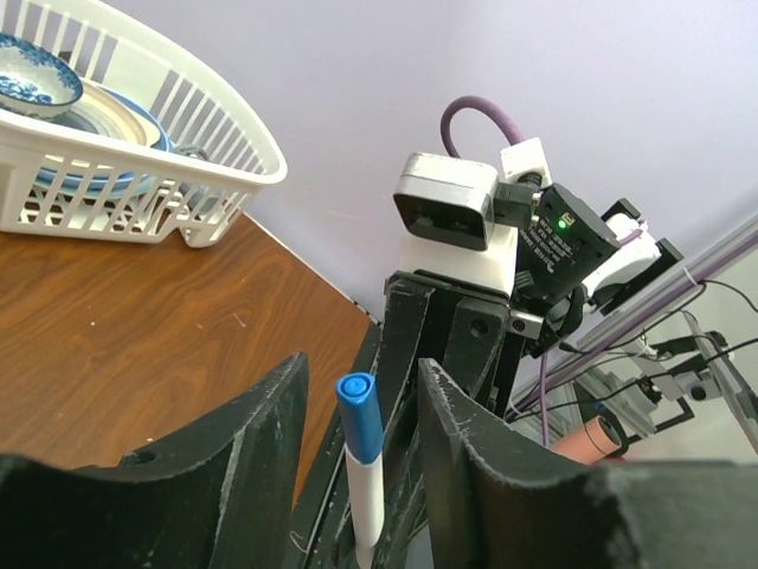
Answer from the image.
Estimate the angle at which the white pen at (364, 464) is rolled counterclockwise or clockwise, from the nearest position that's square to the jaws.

1 deg counterclockwise

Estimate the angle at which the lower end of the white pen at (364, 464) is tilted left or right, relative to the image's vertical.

4 deg right

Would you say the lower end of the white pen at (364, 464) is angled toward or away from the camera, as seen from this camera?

Away

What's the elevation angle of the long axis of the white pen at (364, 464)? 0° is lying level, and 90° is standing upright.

51 deg

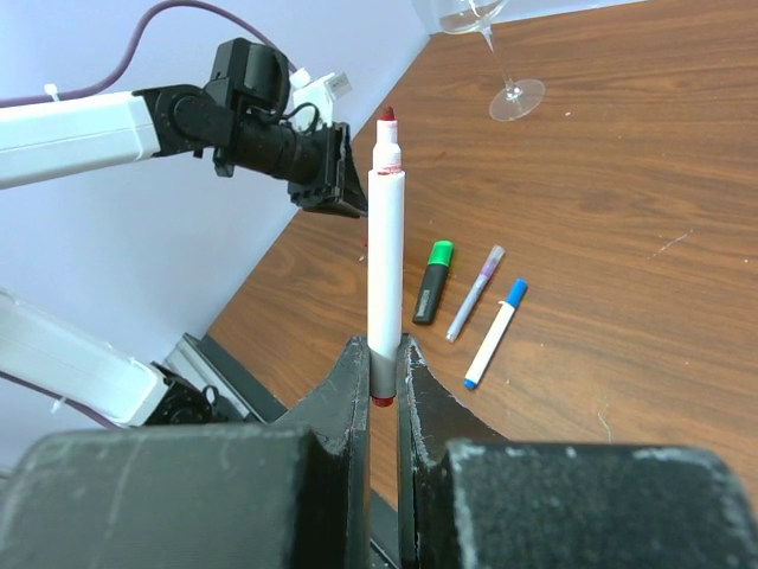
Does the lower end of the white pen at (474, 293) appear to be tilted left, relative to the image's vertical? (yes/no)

Yes

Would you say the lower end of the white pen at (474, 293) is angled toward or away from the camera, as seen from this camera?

Toward

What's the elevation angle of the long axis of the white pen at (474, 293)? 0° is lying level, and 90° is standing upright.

0 deg

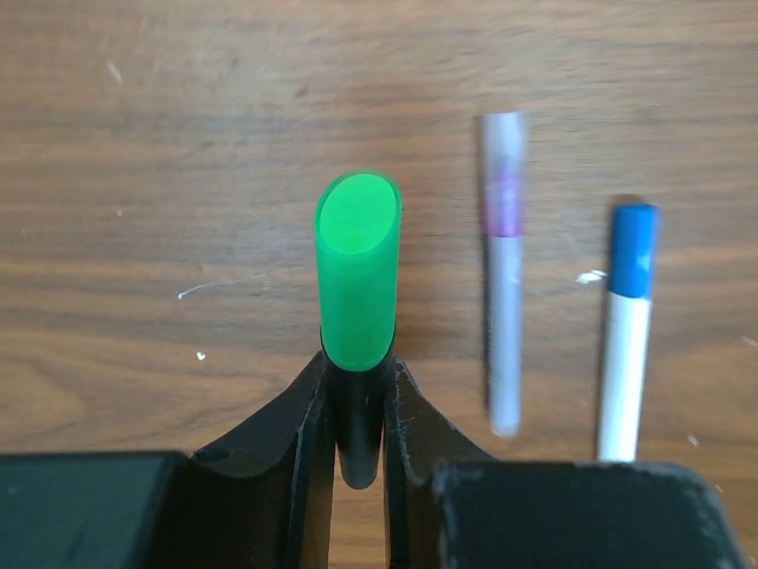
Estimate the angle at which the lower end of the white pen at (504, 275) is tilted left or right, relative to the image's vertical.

0 deg

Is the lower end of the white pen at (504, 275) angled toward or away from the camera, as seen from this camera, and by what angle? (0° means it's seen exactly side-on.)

22 deg away

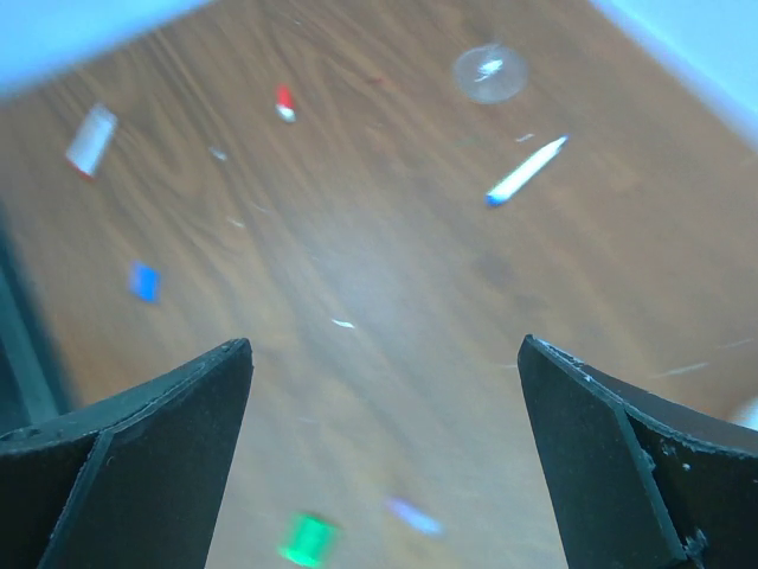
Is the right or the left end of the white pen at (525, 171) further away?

Right

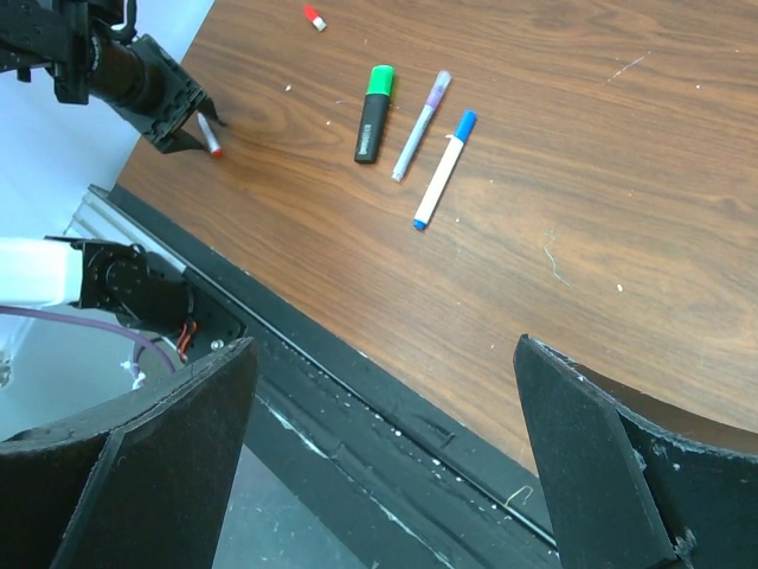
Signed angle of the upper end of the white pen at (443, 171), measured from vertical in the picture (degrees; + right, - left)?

25

